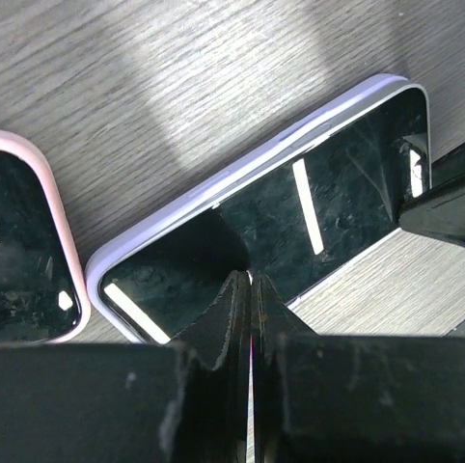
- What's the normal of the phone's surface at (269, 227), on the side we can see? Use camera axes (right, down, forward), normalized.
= [0.37, 0.47, -0.80]
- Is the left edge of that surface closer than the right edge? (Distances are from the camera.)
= yes
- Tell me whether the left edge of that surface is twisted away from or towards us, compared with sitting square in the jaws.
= towards
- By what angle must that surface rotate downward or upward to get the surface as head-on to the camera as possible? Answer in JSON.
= {"turn": "up", "degrees": 31}
